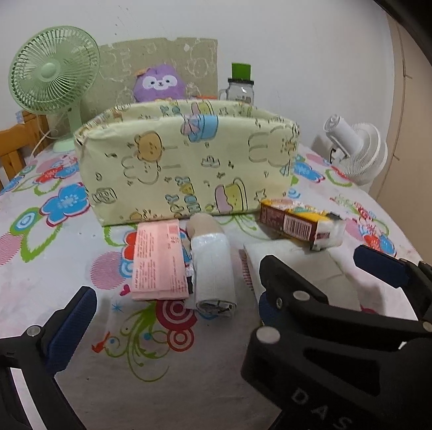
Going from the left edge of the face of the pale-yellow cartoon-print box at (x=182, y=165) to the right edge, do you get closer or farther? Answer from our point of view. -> Farther
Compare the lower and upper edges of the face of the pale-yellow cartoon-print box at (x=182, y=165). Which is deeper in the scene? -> The lower edge
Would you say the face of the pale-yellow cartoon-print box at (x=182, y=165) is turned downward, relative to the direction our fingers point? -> Yep
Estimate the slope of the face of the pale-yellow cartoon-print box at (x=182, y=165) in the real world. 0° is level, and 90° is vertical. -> 89 deg
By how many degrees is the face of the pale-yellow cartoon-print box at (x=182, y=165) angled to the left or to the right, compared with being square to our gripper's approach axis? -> To the right by 7 deg
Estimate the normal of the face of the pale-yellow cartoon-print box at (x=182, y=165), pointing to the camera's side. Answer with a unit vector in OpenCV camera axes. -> x=0.25, y=0.63, z=-0.74
